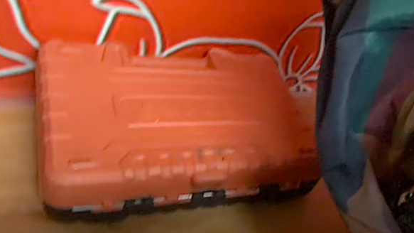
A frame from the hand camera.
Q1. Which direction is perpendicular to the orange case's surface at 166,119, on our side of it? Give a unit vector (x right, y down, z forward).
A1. [0.22, -0.75, -0.62]

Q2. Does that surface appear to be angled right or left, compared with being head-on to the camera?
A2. right

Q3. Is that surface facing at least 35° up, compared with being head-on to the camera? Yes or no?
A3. yes

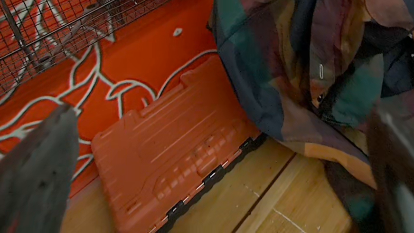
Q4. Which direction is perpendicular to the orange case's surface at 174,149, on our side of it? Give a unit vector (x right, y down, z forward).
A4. [-0.27, -0.69, -0.67]

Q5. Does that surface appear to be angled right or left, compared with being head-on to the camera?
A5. left

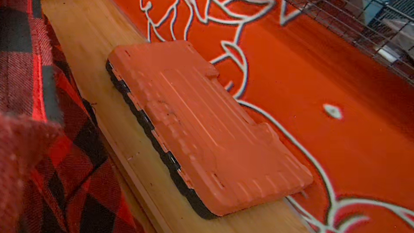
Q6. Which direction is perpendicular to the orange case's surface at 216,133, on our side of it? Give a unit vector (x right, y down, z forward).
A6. [0.55, -0.58, -0.60]

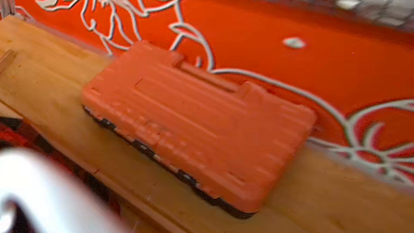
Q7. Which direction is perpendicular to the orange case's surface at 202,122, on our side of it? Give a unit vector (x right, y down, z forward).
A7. [0.20, -0.66, -0.72]

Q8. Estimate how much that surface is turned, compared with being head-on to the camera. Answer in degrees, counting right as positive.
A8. 15

